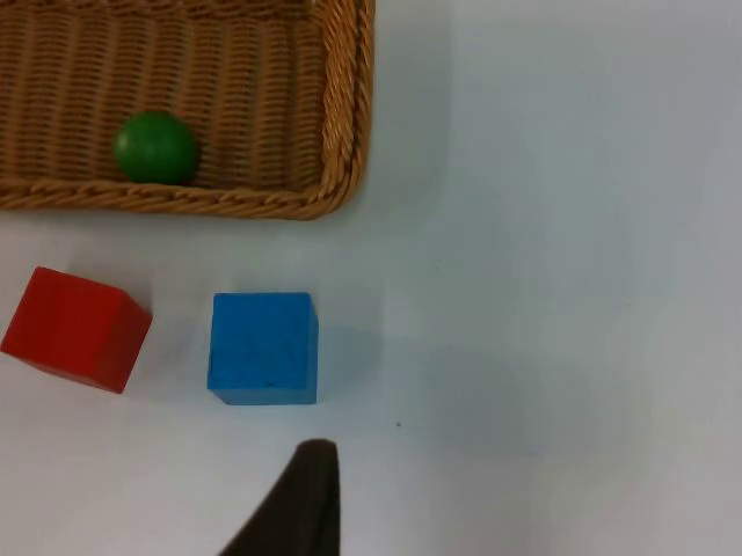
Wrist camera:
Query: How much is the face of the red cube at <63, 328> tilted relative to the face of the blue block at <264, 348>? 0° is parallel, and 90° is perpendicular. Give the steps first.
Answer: Normal (right, down, forward): x=-0.01, y=-0.35, z=-0.94
Other normal: x=-0.02, y=-0.37, z=-0.93
Result: 2 degrees
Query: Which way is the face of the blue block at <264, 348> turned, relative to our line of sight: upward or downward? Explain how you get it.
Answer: Normal (right, down, forward): x=-0.02, y=-0.37, z=-0.93
Result: upward
